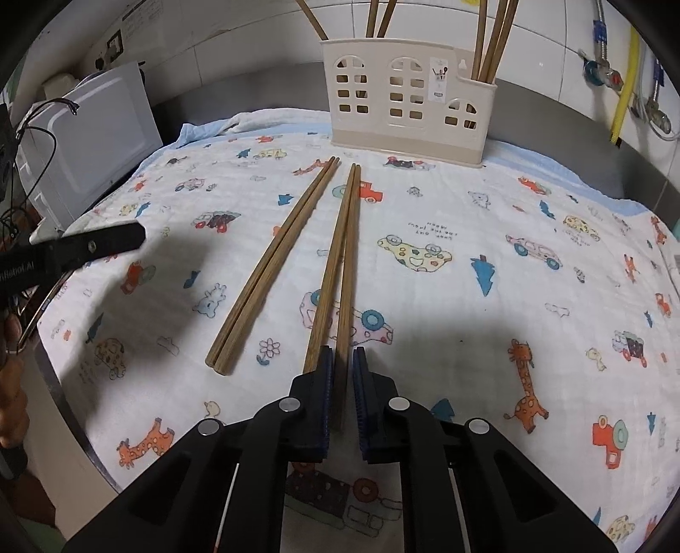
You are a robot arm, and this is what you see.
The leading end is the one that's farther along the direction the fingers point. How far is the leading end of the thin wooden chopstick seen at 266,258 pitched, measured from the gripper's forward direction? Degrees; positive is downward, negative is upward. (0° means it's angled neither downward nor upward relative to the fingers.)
-39
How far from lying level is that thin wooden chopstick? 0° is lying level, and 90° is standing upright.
1 deg
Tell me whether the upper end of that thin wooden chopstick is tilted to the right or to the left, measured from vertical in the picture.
right
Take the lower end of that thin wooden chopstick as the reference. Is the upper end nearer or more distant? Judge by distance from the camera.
more distant
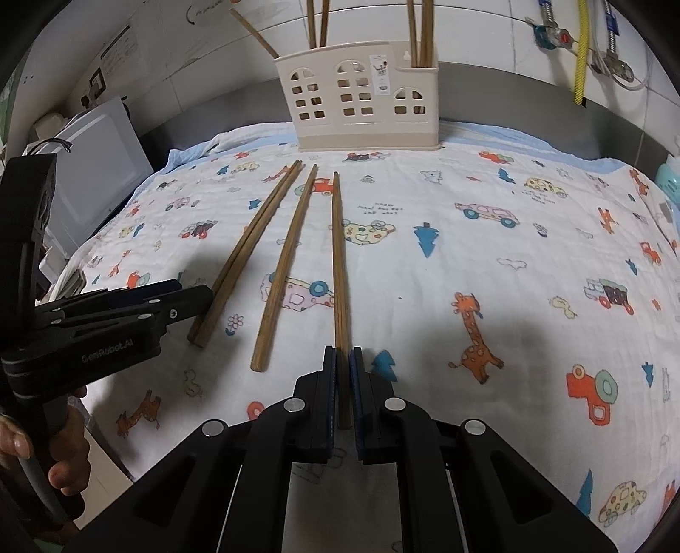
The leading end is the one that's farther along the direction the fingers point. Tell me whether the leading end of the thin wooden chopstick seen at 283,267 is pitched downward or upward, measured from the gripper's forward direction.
up
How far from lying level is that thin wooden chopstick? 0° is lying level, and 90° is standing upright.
0 deg
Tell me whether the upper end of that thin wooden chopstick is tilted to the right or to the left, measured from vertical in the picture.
right
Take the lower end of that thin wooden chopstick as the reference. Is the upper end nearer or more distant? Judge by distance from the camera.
more distant
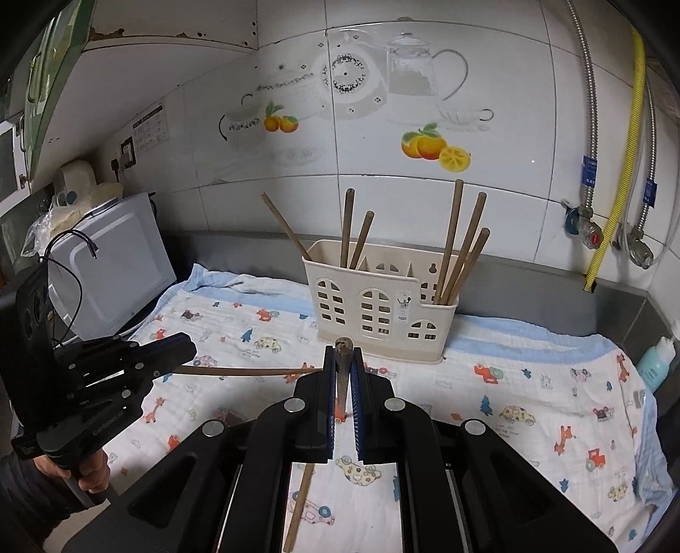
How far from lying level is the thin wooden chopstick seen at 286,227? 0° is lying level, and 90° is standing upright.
66 deg
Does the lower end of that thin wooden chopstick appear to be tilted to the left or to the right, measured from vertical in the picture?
right
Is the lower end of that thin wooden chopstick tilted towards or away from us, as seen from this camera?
away
